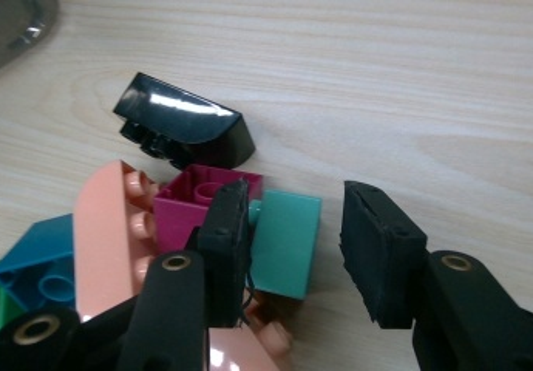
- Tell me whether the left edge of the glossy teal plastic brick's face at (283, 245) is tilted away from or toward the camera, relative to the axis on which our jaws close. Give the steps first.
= Normal (right, down, forward): x=-0.16, y=-0.36, z=-0.92
Line between the fingertips: x=1.00, y=0.01, z=0.01
Result: Away.
